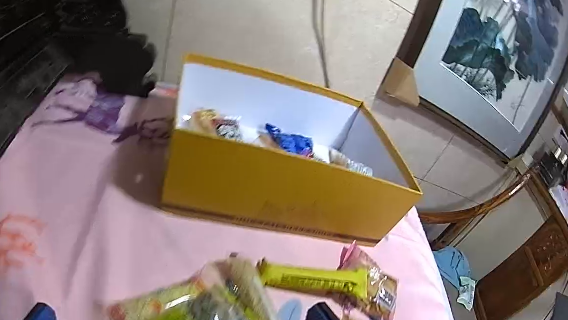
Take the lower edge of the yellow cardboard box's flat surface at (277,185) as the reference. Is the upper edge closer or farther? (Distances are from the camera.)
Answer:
closer
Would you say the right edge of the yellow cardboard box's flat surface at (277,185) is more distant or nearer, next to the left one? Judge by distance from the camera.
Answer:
more distant
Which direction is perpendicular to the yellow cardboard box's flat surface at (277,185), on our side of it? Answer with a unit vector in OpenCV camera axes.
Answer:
(0.16, 0.64, -0.75)
